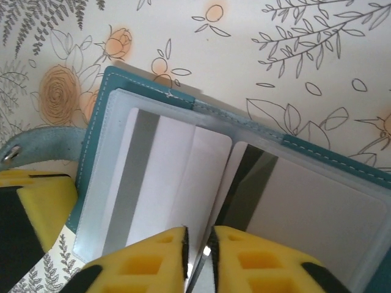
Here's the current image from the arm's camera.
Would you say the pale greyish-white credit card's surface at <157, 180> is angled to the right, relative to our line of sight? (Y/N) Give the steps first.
Normal (right, down, forward): x=-0.38, y=0.00, z=-0.92
Result: N
